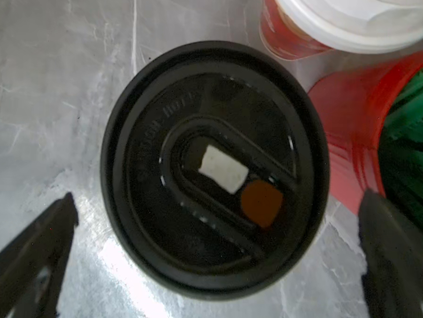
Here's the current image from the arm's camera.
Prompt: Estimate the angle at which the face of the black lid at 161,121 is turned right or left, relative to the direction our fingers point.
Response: Left by 1°.

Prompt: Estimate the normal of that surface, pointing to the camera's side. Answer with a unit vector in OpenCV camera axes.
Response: [-0.01, 0.17, -0.98]

